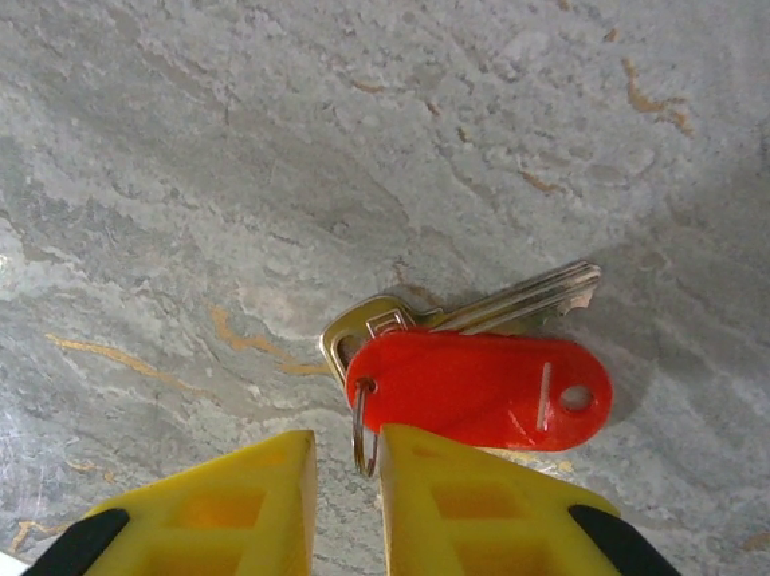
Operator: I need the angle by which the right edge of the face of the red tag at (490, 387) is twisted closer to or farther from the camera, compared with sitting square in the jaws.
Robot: closer by 9°
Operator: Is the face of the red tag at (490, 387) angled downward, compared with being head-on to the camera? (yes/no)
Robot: yes
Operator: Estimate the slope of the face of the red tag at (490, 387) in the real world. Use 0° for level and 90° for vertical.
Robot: 4°
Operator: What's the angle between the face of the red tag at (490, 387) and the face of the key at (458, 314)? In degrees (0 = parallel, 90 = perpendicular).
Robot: 3°
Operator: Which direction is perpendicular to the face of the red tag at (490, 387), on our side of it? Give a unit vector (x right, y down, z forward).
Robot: (-0.07, 0.21, -0.97)
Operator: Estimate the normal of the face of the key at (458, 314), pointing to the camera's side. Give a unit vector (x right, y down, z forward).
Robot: (-0.12, 0.25, -0.96)
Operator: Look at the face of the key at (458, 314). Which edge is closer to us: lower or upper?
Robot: upper
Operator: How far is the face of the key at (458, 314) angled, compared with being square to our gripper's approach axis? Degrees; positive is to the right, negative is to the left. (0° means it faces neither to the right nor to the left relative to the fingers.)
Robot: -11
